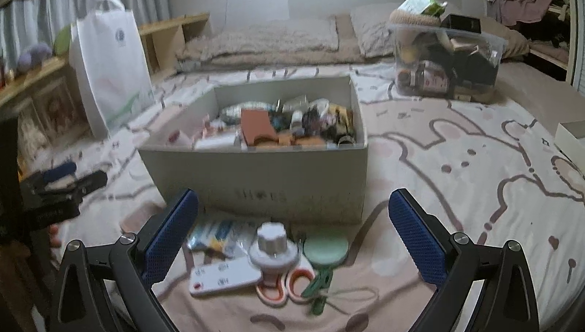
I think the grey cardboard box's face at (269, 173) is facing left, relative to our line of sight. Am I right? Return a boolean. True
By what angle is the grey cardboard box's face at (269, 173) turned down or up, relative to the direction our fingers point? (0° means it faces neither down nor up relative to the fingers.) Down by 13°.
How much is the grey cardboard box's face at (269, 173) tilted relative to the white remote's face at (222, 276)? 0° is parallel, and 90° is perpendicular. 85°.
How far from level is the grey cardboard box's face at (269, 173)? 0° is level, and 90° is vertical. 90°.
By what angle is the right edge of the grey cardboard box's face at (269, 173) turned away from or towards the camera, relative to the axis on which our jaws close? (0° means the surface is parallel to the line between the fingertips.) Towards the camera by 9°.
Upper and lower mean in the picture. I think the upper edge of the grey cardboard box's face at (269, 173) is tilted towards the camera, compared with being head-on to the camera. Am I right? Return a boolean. True
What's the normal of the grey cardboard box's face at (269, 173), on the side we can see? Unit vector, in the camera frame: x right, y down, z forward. [-0.16, 0.60, -0.78]
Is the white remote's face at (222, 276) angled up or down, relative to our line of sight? Up.
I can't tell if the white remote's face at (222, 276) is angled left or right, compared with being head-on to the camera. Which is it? Left.
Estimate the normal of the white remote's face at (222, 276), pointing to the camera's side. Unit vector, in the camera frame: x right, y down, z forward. [-0.29, -0.84, -0.47]
